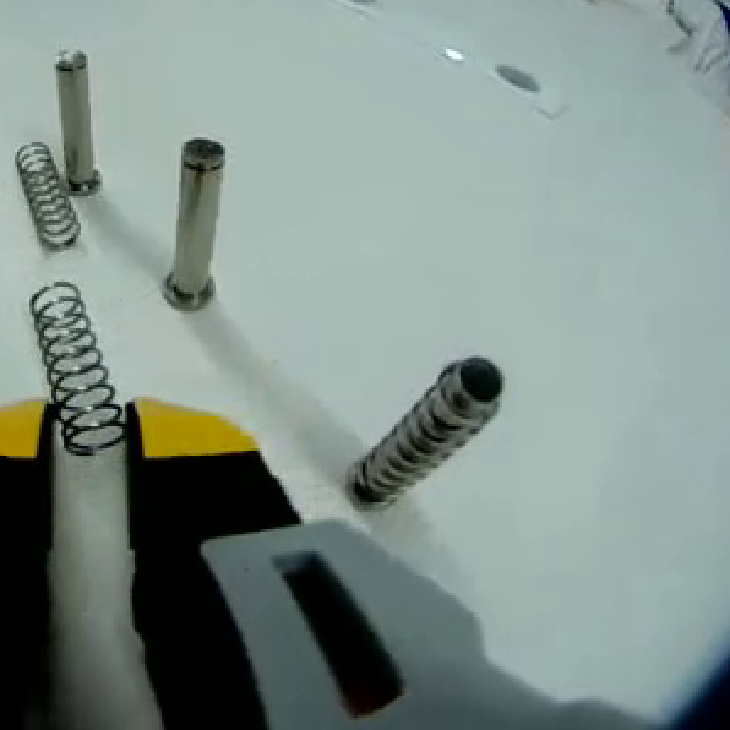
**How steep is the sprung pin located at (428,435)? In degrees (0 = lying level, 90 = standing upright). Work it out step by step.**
Ends: left (353,498); right (496,366)
Axis, right to left (right, down, forward): (-0.36, 0.52, 0.77)
Up: (0.33, -0.52, -0.79)
Result: 88 degrees

